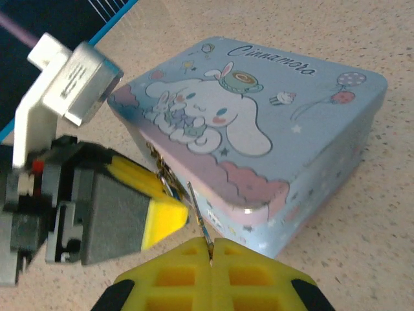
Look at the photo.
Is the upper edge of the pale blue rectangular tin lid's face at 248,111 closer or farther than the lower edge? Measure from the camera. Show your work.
Normal (right, down, forward): (-0.23, -0.65, -0.72)
Result: Farther
